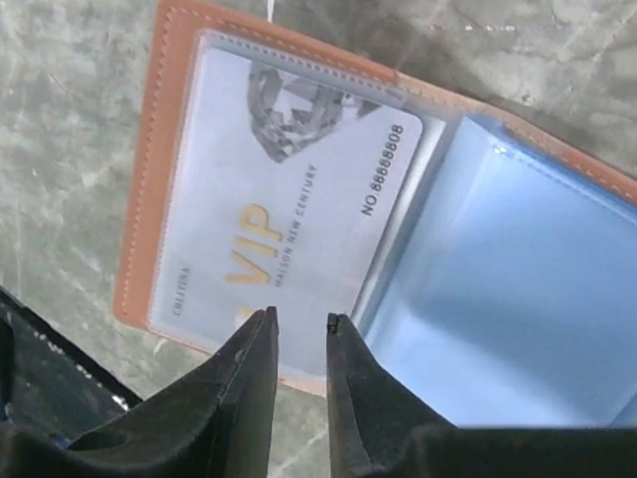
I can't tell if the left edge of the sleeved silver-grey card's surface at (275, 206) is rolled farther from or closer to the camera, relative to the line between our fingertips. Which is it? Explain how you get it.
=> Normal (right, down, forward): [-0.23, 0.47, -0.85]
Line between the fingertips: [1.00, 0.00, -0.01]
Result: Farther
